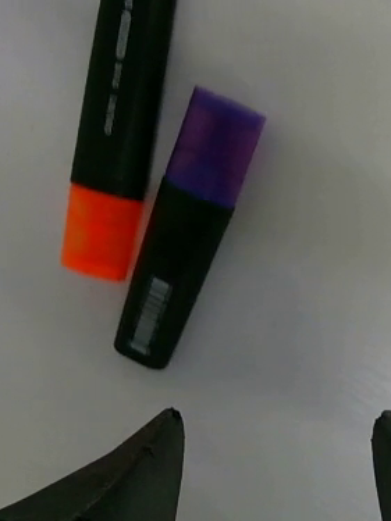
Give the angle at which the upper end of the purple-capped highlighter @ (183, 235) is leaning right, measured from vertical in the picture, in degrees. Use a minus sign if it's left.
21
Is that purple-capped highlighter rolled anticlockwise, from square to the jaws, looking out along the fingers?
No.
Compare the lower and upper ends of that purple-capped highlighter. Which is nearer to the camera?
The upper end.
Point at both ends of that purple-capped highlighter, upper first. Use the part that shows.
(234, 101) and (135, 362)
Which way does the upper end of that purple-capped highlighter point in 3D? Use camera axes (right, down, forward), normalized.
x=0.35, y=-0.87, z=-0.34
